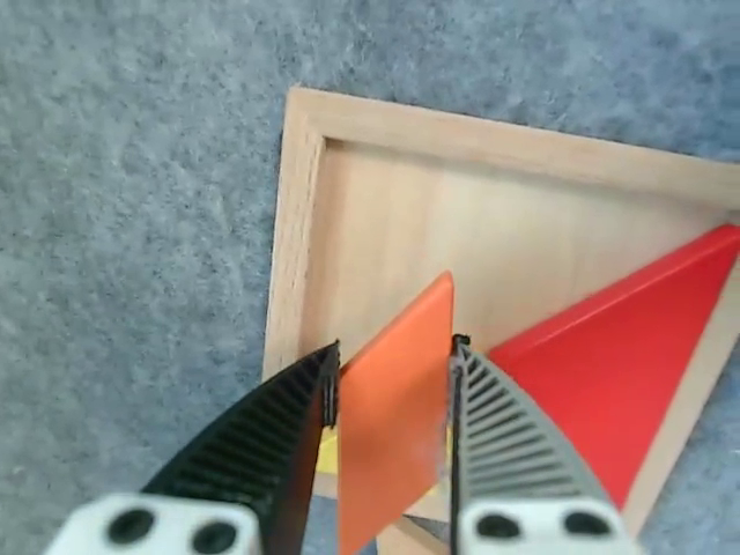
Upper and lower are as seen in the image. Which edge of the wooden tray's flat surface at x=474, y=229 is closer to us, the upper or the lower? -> the upper edge
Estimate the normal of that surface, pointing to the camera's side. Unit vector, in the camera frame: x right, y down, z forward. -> x=-0.12, y=0.37, z=-0.92
